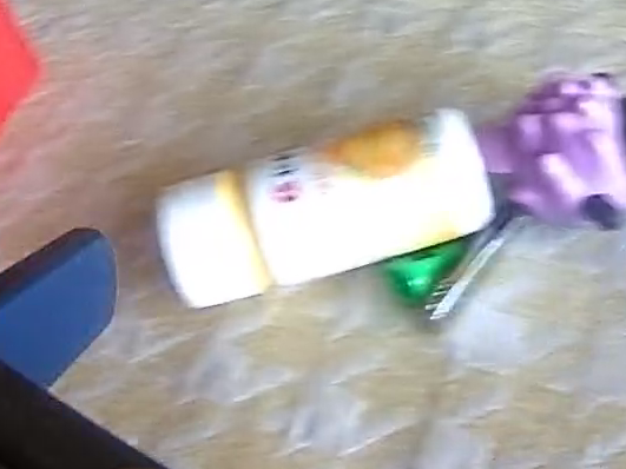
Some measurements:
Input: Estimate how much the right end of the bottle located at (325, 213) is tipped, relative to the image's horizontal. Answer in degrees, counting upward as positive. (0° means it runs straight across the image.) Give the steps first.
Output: Ends: right (484, 162); left (164, 260)
Result: 17
